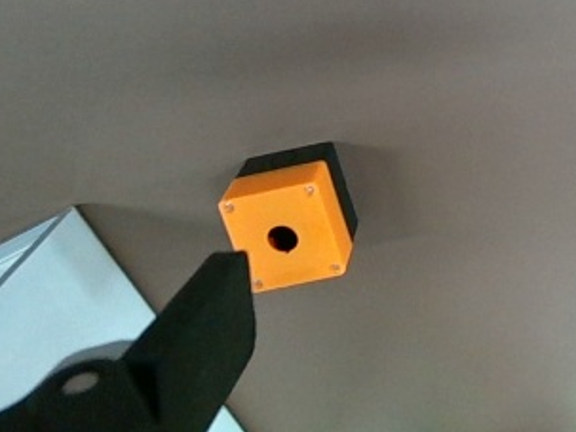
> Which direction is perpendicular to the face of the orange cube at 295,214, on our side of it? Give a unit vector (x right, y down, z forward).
(-0.22, 0.53, -0.82)
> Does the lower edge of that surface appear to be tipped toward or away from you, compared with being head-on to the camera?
Away from me.
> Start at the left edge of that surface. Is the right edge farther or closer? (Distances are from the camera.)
Closer.
